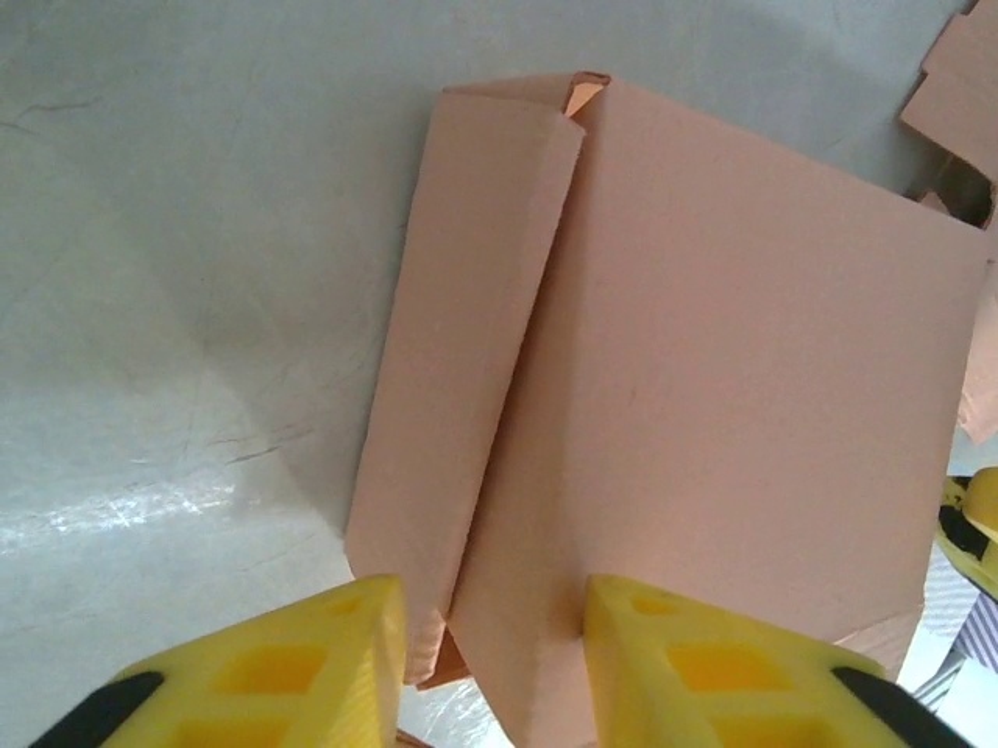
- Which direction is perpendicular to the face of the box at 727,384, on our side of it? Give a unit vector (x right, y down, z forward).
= x=0.56, y=0.19, z=-0.81
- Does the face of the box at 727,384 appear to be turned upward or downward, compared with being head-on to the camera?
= Down
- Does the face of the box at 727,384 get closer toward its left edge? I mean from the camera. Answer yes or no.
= Yes
